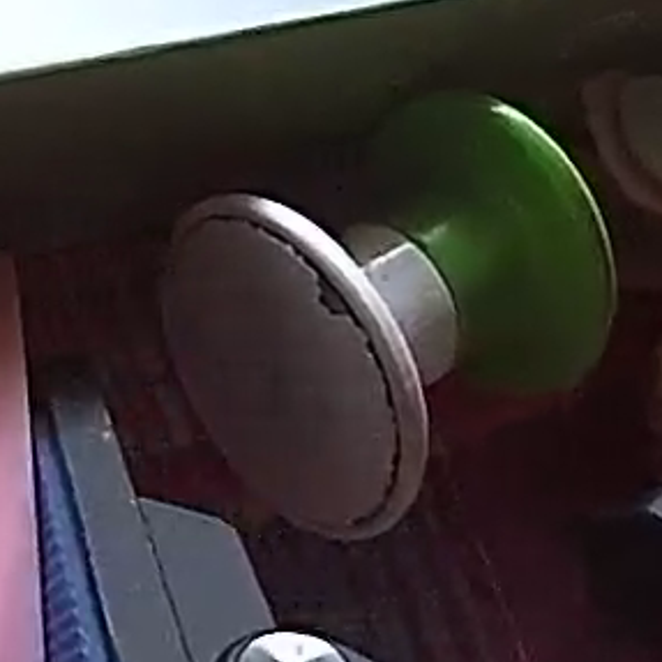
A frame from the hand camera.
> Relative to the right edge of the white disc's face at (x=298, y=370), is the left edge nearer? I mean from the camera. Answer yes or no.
no
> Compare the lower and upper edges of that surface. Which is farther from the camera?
the lower edge
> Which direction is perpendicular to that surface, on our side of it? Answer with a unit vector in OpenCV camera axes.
[-0.70, 0.43, -0.57]
